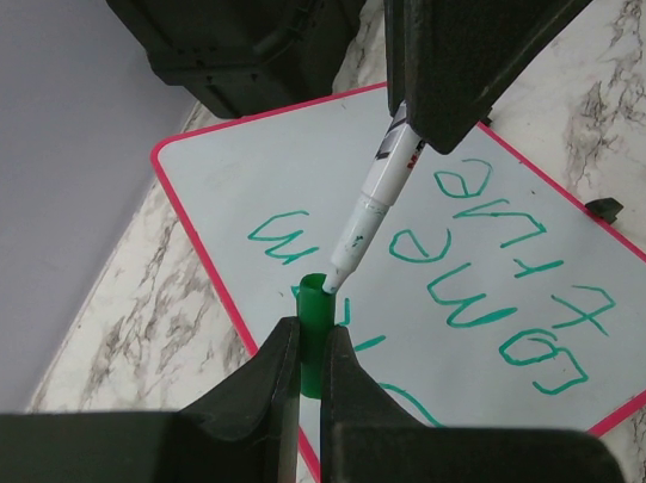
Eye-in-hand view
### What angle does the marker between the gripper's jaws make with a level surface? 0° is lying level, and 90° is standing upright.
28°.

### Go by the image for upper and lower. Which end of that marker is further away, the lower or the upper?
Lower.

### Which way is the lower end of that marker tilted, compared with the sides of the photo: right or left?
Left.

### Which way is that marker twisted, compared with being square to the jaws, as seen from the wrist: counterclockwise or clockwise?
Clockwise.

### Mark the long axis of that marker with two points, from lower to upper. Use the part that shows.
(329, 293) and (420, 111)

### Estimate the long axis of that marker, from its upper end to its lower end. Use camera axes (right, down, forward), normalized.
[-0.40, 0.86, 0.33]

